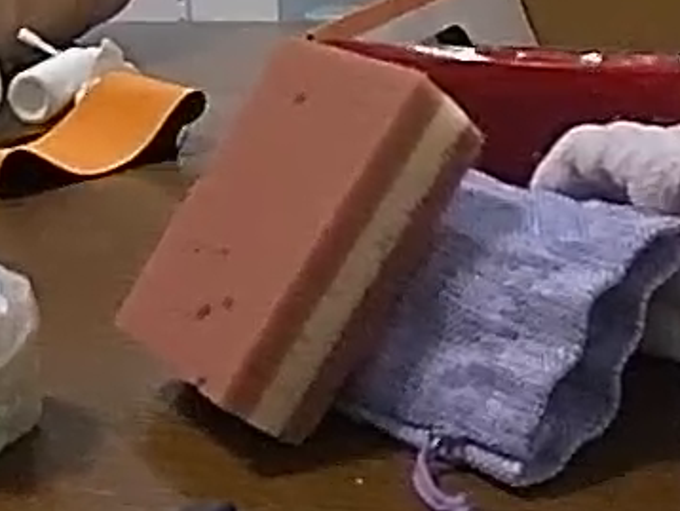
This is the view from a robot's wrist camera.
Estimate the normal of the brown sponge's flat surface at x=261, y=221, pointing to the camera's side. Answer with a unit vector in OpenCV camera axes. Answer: (-0.66, -0.46, -0.59)
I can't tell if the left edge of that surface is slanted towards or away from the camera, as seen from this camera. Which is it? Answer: Away.
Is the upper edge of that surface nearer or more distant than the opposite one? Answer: More distant.
